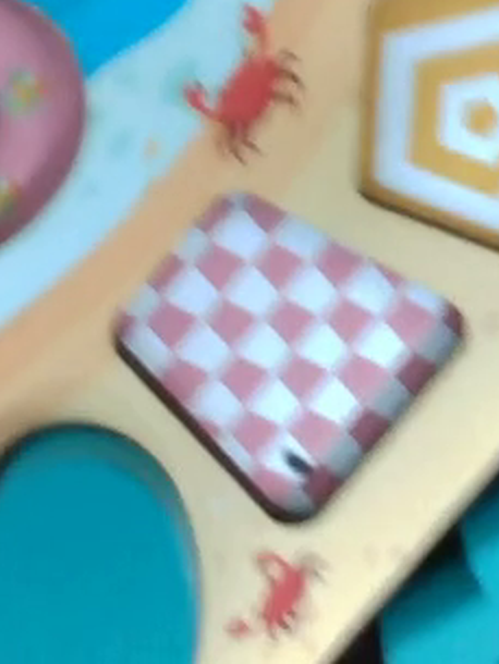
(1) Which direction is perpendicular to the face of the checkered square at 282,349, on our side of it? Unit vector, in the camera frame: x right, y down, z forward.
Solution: (0.00, 0.35, -0.94)
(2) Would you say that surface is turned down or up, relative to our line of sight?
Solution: Down.
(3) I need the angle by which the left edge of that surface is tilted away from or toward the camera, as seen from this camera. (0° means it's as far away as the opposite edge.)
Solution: Toward by 1°.
